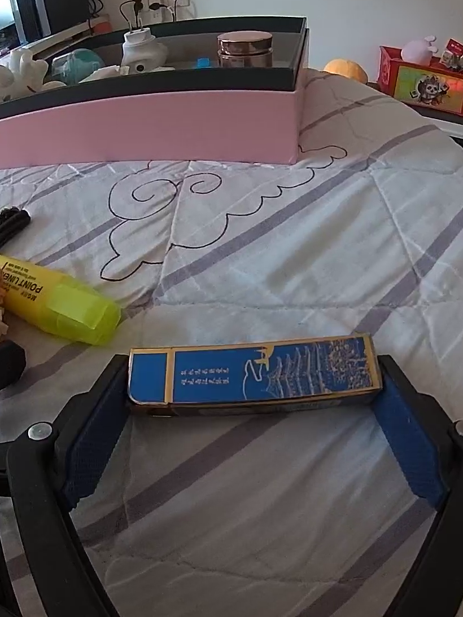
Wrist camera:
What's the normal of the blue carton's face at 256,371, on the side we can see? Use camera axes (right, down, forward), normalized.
(-0.09, -0.51, -0.85)

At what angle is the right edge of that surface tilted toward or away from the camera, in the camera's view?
Toward by 2 degrees

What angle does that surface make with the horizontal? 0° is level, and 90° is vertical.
4 degrees

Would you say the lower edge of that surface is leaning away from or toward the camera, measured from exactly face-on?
Toward

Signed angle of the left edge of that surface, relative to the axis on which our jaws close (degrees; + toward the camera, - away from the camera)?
-3

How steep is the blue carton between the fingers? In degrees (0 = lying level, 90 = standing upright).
0 degrees

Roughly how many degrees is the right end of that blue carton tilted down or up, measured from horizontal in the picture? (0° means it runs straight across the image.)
Up by 3 degrees

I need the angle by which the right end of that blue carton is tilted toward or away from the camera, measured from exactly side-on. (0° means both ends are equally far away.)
Toward by 1 degree

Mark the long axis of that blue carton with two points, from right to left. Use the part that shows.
380,368 and 127,380

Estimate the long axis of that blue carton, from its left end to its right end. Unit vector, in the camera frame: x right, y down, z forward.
(1.00, -0.05, -0.07)

